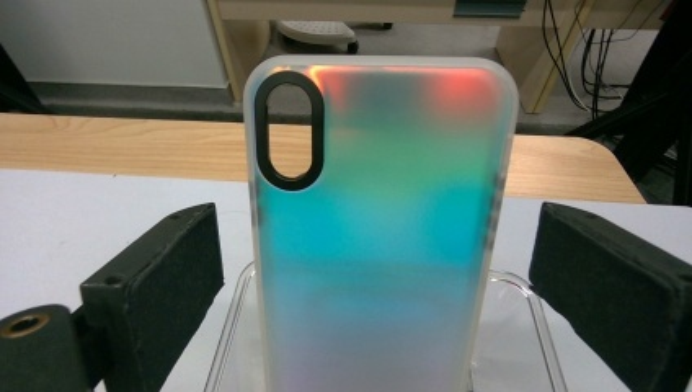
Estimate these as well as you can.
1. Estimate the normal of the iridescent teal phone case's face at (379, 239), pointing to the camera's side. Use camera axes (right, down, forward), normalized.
x=-0.05, y=0.36, z=-0.93
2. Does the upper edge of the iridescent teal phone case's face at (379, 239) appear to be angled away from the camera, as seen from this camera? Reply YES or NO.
NO
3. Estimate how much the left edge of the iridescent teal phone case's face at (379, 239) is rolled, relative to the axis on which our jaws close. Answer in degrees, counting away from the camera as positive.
3
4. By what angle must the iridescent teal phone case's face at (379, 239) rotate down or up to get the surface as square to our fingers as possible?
turn it up by 3 degrees
